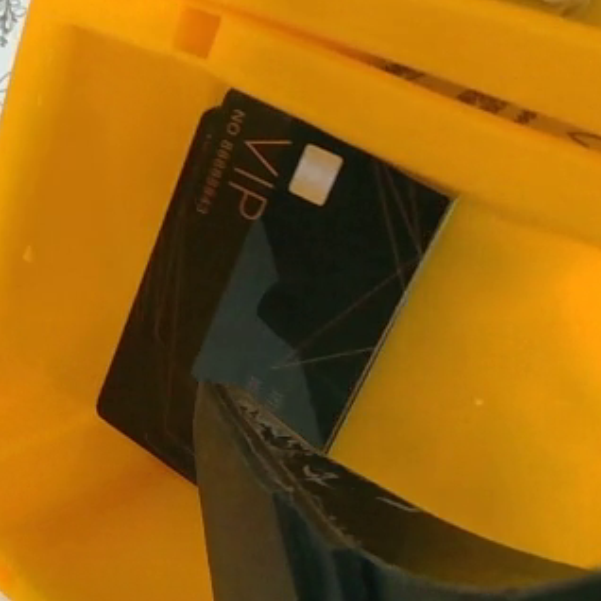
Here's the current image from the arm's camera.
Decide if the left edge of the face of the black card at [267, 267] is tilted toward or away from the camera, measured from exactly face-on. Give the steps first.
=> Normal (right, down, forward): (-0.11, 0.17, -0.98)
Result: Away.
